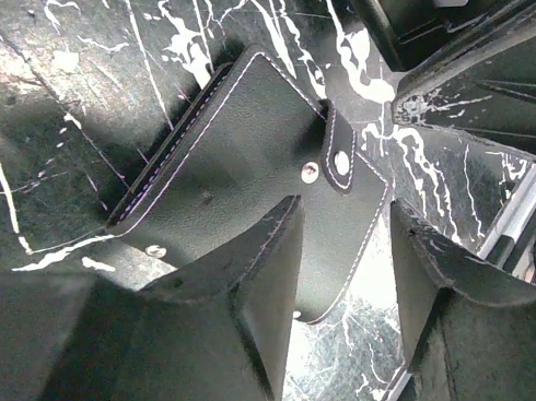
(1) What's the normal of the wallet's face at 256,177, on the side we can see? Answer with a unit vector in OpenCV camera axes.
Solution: [0.57, 0.19, -0.80]
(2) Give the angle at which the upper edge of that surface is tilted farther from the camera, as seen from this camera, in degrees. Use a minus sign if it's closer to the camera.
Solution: -11
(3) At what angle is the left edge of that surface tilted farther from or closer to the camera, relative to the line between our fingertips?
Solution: 45 degrees closer.
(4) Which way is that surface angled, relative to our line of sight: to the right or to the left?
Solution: Right.
